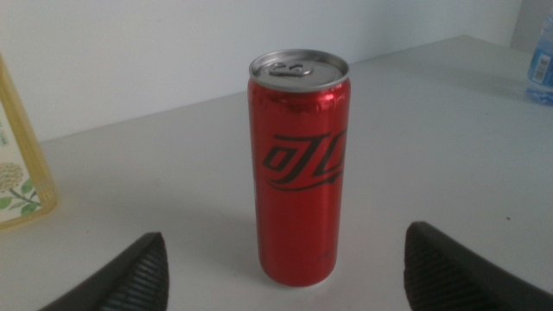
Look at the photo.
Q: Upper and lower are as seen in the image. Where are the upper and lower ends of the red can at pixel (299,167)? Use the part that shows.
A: (300,50) and (299,286)
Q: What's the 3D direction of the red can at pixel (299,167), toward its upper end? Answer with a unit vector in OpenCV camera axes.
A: [-0.03, -0.81, -0.59]
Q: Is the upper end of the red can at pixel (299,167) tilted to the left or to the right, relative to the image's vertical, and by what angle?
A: 0 degrees
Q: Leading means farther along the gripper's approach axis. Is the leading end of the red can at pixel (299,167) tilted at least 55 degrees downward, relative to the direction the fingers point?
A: yep
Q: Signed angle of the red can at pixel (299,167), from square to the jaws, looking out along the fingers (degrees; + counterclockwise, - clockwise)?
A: 0
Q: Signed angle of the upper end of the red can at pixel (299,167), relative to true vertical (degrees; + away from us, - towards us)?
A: -3
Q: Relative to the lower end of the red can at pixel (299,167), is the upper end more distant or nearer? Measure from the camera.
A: nearer
